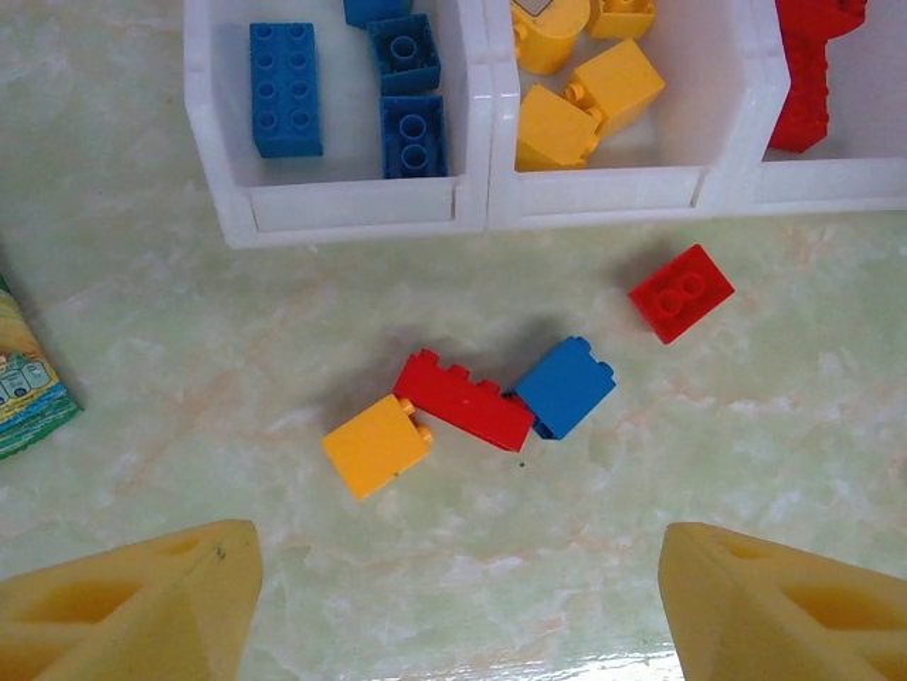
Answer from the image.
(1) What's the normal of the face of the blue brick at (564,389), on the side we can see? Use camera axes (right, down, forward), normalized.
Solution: x=0.11, y=-0.15, z=-0.98
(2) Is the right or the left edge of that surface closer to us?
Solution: The left edge.
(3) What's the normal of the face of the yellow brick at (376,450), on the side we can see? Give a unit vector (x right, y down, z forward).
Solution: x=0.12, y=-0.16, z=-0.98
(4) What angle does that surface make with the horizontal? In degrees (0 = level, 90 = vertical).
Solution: 1 deg.
